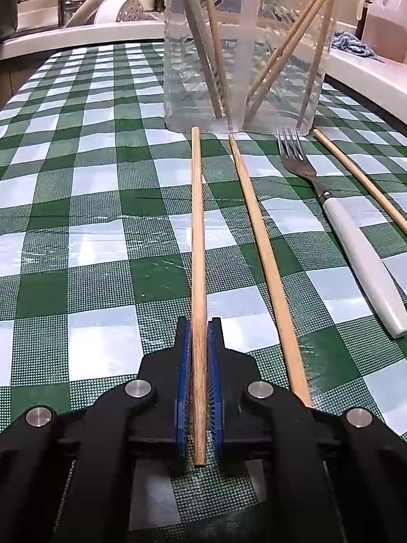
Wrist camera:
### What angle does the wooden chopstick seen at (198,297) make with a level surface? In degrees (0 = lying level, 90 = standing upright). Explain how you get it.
Ends: lower (201,465); upper (196,127)
Axis, upper to lower (right, down, forward): x=0.02, y=0.74, z=-0.67
Up: x=0.07, y=-0.65, z=-0.76
Result: 2°

